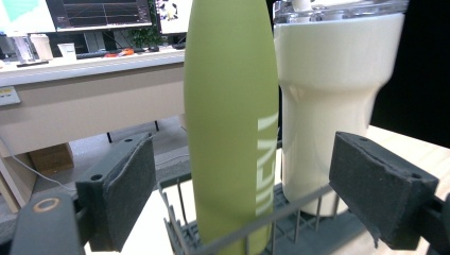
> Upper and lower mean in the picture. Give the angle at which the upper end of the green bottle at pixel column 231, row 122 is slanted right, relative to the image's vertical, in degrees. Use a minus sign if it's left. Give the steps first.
Ends: upper column 232, row 0; lower column 231, row 243
Result: 0
